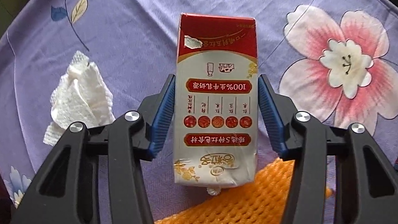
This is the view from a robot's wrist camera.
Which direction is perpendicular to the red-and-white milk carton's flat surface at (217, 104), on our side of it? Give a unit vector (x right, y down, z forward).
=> [-0.03, 0.07, -1.00]
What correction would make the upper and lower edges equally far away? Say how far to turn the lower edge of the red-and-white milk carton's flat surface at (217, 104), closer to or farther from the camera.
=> Turn it 2 degrees closer to the camera.
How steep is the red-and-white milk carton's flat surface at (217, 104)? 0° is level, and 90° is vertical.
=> 14 degrees.
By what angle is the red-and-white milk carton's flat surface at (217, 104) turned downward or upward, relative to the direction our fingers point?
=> 35 degrees upward.
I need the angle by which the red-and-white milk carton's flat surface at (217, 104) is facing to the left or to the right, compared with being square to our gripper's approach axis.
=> 3 degrees to the right.
